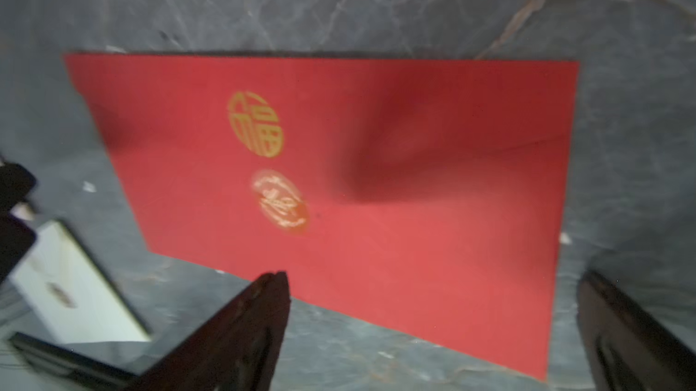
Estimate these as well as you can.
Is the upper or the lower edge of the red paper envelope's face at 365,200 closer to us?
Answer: Upper.
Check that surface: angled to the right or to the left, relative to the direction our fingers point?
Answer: Left.
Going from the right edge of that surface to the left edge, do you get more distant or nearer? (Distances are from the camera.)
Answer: More distant.
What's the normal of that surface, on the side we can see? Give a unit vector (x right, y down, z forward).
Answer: x=-0.54, y=0.54, z=-0.64
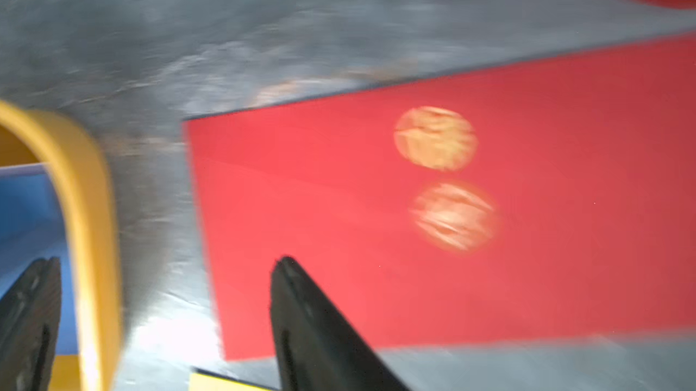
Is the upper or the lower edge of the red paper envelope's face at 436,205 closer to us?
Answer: Upper.
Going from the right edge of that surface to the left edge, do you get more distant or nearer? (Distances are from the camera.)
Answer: Nearer.
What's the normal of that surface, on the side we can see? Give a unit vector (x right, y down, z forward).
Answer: x=0.26, y=0.27, z=-0.93
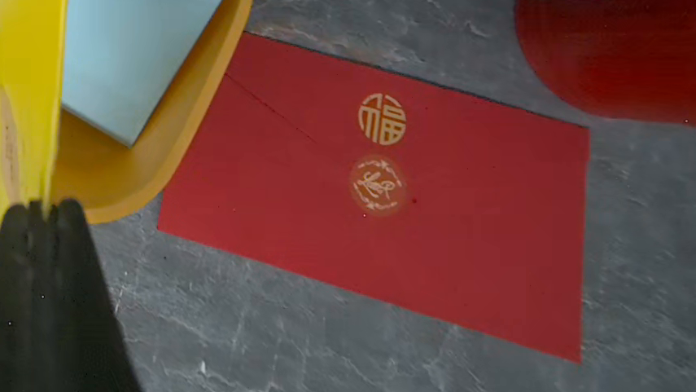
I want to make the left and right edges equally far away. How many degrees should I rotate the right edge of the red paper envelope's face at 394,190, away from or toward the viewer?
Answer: Turn it toward the viewer by 29°.
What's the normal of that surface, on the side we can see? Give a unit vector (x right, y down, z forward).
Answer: x=0.43, y=0.18, z=-0.89
